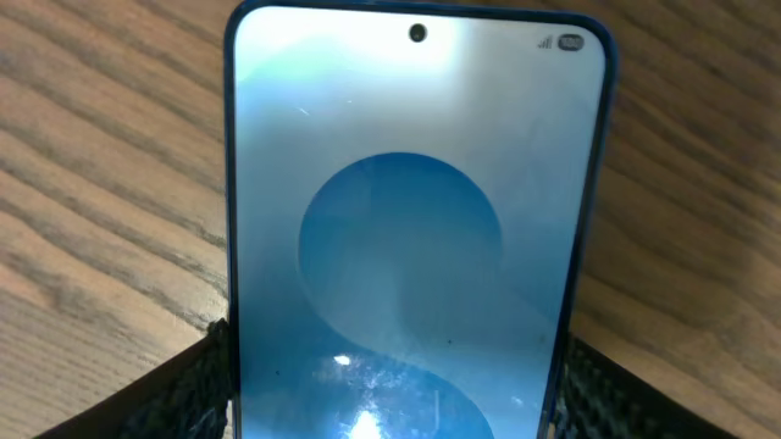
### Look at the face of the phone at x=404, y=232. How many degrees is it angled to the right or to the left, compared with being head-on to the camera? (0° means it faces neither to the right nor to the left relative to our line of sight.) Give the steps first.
Normal (right, down, forward): x=-0.04, y=0.20, z=-0.98
Result: 1 degree to the left

